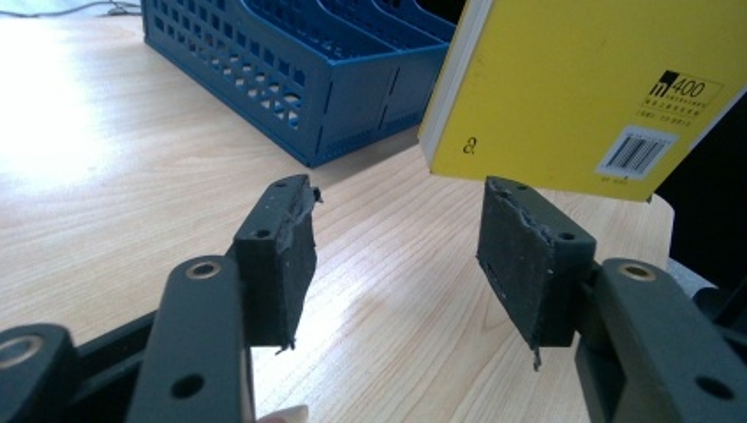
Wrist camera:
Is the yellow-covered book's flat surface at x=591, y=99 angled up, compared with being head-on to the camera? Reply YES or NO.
NO
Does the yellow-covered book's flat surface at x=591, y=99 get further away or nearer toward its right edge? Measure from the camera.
further away
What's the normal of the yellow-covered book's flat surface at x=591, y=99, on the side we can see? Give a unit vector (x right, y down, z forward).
[0.09, 0.61, -0.79]
